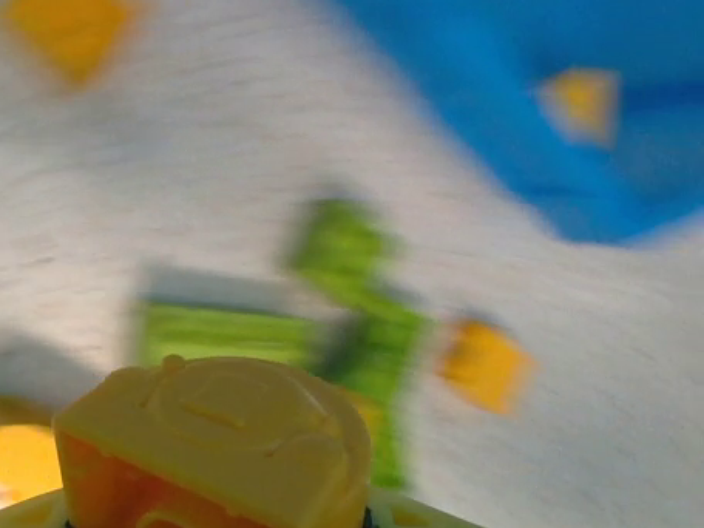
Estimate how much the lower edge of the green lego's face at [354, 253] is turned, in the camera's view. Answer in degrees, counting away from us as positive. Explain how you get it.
Normal (right, down, forward): (0.65, 0.07, -0.76)
Result: 4
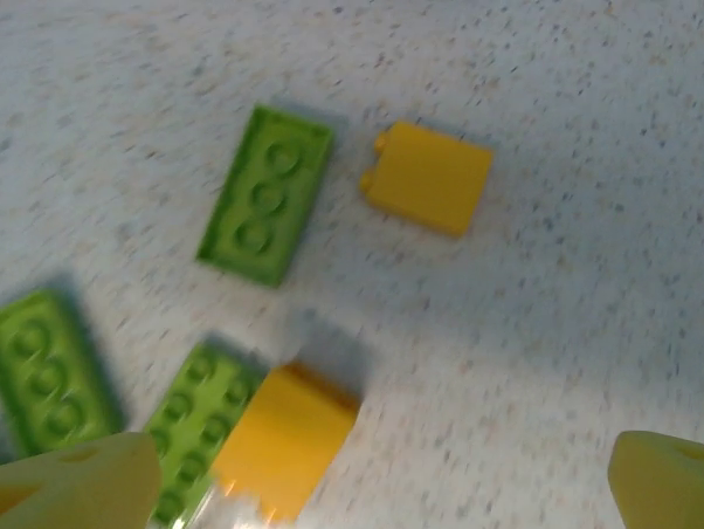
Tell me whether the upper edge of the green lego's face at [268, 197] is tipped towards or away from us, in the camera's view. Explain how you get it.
Normal (right, down, forward): (-0.09, -0.11, -0.99)
Result: Away.
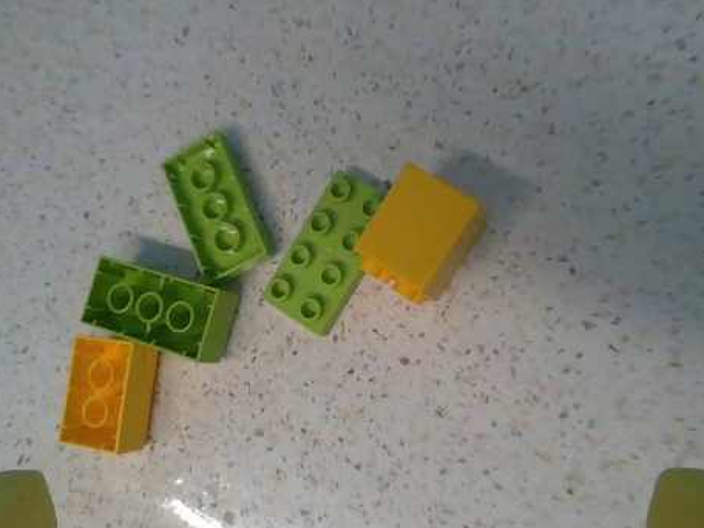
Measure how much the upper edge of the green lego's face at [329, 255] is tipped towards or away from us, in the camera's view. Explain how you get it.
Normal (right, down, forward): (-0.30, -0.18, -0.94)
Result: 12 degrees away.
